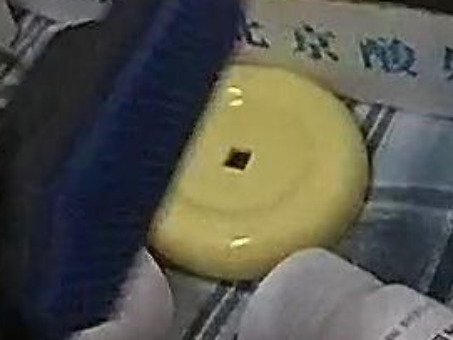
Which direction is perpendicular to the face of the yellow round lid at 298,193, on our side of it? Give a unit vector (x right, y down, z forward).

x=-0.23, y=-0.55, z=-0.80

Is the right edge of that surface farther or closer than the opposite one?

closer

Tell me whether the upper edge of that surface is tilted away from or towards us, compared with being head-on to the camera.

away

